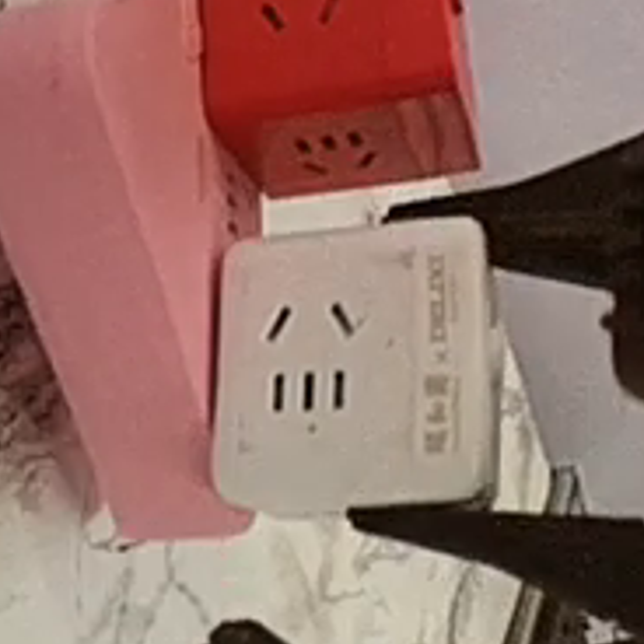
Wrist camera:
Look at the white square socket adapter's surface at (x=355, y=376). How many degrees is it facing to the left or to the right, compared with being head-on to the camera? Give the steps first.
Normal (right, down, forward): [-0.20, -0.23, -0.95]
Result: To the left by 10°
